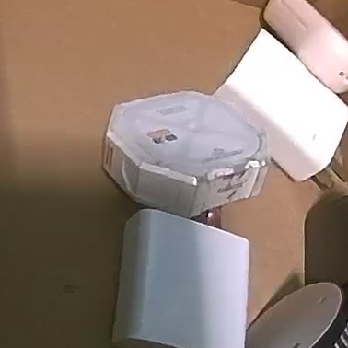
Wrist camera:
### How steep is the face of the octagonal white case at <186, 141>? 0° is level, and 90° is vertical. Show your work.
Normal (right, down, forward): [0.22, -0.71, -0.68]
Up: [0.43, -0.39, -0.81]
Result: 23 deg.

